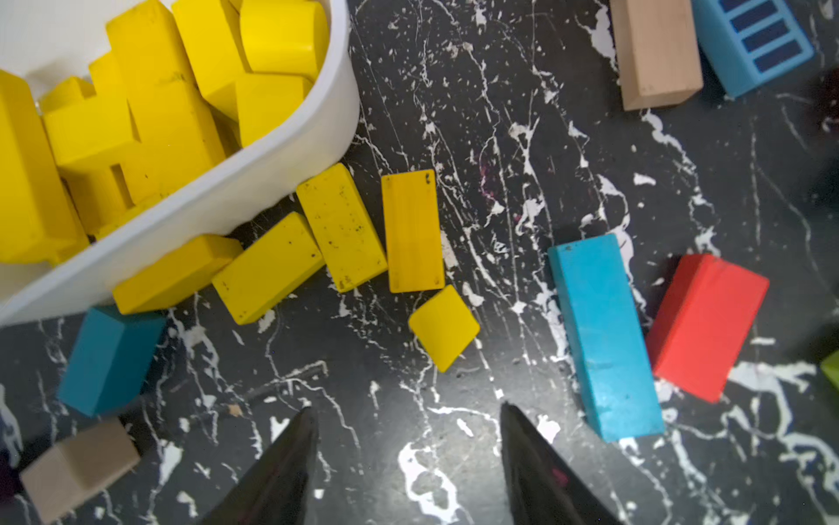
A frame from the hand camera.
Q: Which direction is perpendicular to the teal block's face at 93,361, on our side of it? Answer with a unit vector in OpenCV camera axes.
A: (-0.03, -0.04, -1.00)
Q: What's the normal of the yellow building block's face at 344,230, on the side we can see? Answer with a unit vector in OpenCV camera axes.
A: (-0.05, -0.04, -1.00)
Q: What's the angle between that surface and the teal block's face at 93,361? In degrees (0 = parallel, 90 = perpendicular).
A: 1°
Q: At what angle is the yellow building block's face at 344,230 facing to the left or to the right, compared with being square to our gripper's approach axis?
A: 5° left
